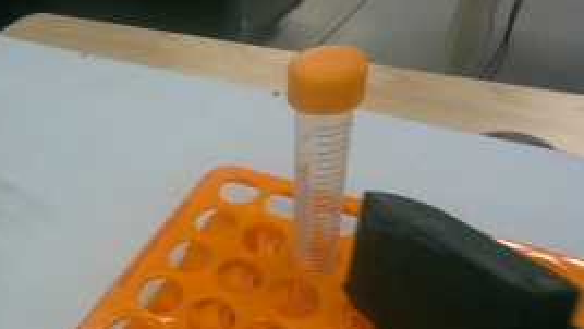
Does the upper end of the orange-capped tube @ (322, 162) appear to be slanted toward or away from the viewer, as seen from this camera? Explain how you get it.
Ends: upper (329, 47); lower (314, 271)
Axis, lower to upper (right, down, forward): x=-0.01, y=-0.77, z=-0.64
Result: Toward the viewer
